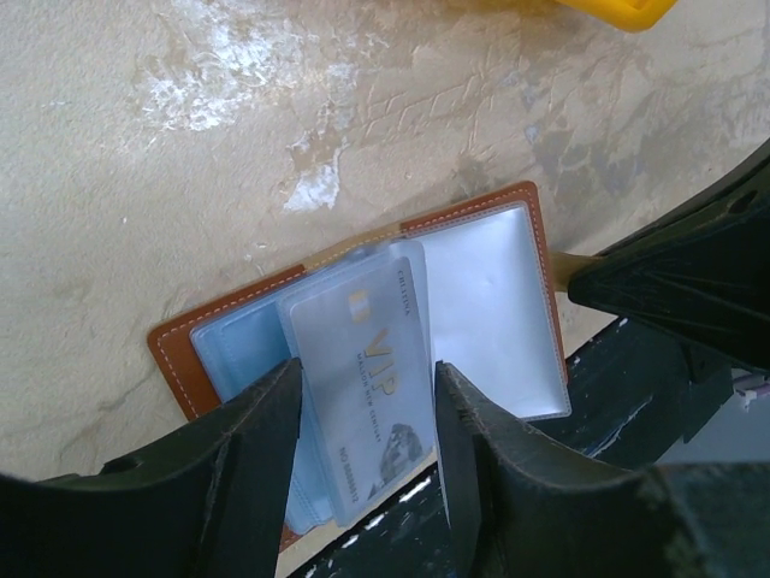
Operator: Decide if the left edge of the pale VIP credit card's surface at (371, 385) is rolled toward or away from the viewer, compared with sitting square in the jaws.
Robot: toward the viewer
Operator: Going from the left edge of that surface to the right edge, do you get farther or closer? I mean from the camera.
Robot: farther
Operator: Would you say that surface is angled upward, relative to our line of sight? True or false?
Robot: false
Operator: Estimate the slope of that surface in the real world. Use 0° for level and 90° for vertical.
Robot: 6°
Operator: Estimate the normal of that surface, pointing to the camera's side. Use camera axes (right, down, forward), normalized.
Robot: [0.55, 0.18, -0.82]
